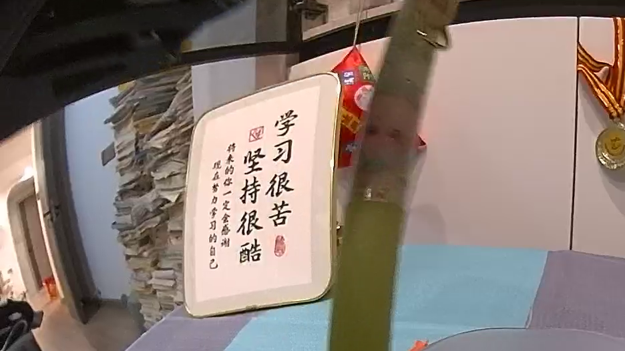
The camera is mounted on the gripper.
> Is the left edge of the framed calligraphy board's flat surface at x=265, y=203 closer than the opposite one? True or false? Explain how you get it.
Normal (right, down, forward): [-0.42, -0.28, -0.87]
Result: false
